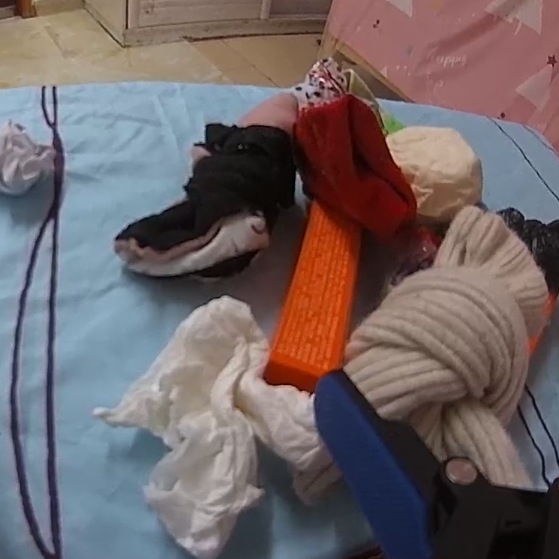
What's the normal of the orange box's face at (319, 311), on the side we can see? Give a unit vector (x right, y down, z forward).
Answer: (0.24, -0.62, -0.75)
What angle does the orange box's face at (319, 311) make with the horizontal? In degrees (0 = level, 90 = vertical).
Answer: 2°
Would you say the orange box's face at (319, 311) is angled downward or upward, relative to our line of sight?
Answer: up
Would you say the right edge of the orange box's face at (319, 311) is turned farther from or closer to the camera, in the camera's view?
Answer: farther
